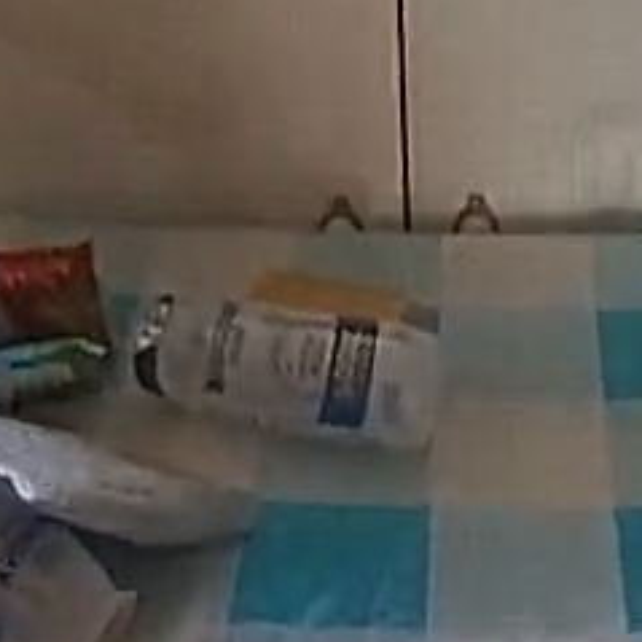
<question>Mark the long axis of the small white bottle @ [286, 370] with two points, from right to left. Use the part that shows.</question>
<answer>[438, 396] and [135, 339]</answer>
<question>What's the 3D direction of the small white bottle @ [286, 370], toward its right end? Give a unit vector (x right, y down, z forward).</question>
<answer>(0.95, 0.15, -0.27)</answer>
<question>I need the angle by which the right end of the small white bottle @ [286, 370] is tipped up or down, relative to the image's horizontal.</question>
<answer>Down by 10°.</answer>
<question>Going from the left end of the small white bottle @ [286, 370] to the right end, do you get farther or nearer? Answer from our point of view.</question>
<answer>Nearer.</answer>
